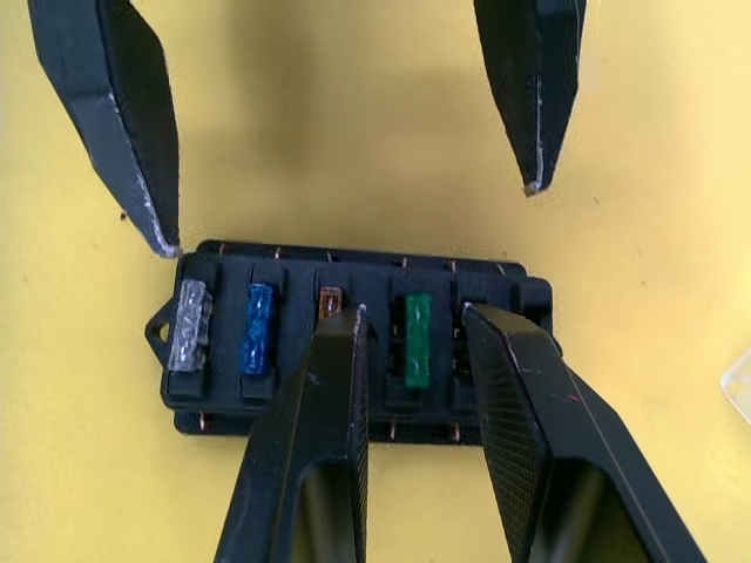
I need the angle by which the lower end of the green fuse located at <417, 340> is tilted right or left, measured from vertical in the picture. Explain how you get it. Ends: lower <417, 388>; upper <417, 293>
Result: 0°.
